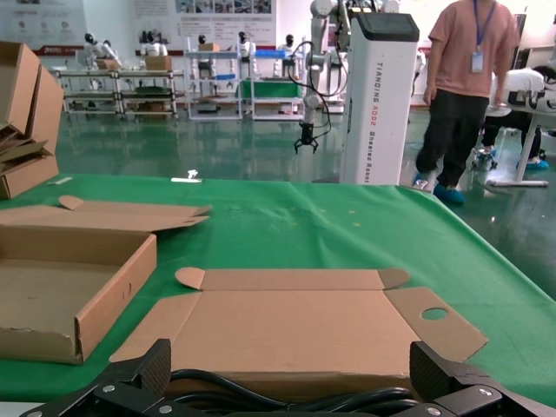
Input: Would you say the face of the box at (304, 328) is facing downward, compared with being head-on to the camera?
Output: No
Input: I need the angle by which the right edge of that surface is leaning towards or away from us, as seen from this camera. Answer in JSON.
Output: {"direction": "away", "degrees": 2}
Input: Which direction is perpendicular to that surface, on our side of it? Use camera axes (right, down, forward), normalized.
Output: [-0.01, -0.99, -0.15]
